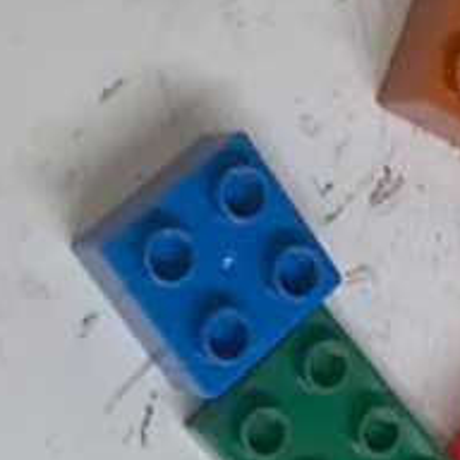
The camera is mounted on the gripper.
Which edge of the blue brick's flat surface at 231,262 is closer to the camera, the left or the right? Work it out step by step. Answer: Normal (right, down, forward): [0.29, 0.02, -0.96]
Result: the left edge
